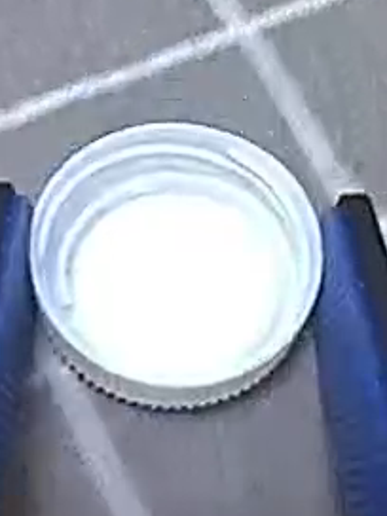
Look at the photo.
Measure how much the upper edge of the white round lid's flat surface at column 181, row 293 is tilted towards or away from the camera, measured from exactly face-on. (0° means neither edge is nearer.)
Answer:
8 degrees away.
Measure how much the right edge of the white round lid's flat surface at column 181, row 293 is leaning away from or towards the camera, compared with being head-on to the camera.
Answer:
2 degrees away.
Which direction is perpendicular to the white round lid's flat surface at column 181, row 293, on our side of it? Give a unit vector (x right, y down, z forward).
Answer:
(0.05, -0.16, -0.99)
